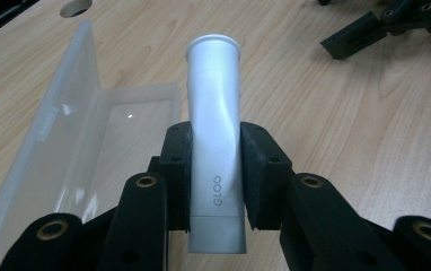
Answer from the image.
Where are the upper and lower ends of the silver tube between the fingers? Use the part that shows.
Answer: (211, 34) and (217, 252)
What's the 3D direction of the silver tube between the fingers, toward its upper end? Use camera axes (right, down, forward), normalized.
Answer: (-0.03, -0.95, 0.31)
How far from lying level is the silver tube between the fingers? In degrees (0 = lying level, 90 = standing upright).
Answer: 14°.
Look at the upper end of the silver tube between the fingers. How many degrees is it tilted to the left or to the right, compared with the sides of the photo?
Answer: Left by 2°.
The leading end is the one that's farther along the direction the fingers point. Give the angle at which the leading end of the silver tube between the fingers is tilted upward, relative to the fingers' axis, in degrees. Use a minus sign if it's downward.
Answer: 54
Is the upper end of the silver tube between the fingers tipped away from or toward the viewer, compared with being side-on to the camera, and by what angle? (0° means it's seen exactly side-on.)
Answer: Away by 20°.
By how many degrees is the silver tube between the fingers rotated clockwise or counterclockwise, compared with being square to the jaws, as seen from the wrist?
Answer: 0°.
